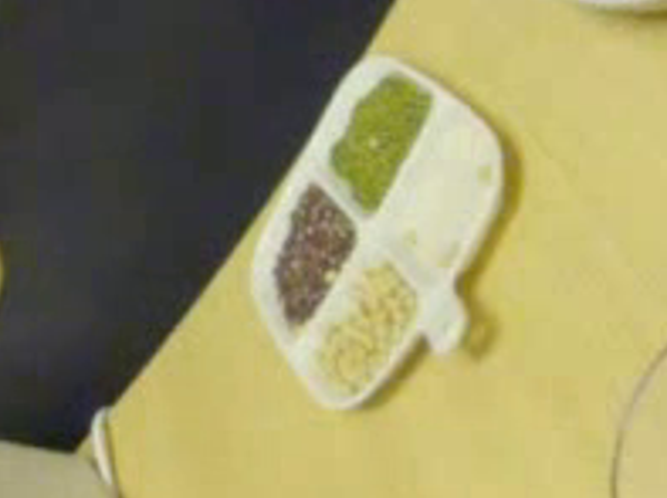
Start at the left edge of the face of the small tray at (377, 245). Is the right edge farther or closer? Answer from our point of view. closer
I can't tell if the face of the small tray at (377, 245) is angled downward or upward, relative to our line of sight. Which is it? up
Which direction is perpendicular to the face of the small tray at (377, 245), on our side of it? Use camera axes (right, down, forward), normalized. (-0.79, -0.26, -0.56)
